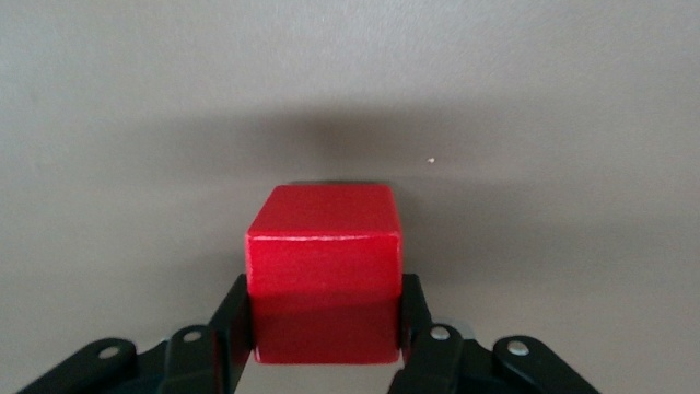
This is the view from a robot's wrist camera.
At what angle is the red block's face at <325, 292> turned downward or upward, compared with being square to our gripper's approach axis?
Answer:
2° downward.
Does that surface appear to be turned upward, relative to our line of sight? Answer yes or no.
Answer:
No.
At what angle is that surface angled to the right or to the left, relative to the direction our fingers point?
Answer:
0°.
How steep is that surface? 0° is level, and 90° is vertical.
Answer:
3°.
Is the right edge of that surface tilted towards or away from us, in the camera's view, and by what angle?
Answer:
4° towards us.
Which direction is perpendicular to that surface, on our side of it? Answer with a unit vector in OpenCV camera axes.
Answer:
x=-0.01, y=0.27, z=-0.96
